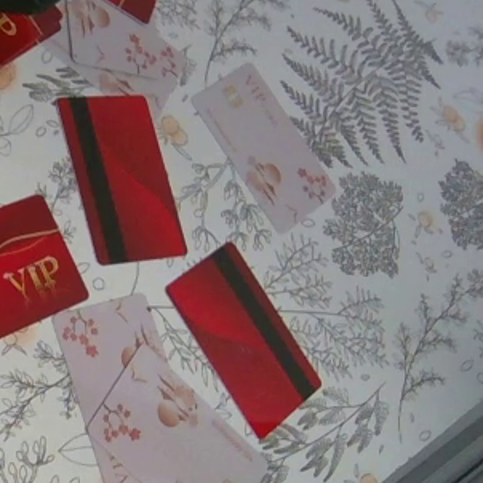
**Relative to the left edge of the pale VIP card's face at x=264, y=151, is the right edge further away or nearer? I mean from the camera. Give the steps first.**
Normal (right, down, forward): (0.71, -0.30, -0.64)
Result: Further away.

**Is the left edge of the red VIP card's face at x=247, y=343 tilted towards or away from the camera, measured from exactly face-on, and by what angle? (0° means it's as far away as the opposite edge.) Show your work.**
Normal (right, down, forward): (0.72, -0.29, -0.63)
Result: 48° towards.

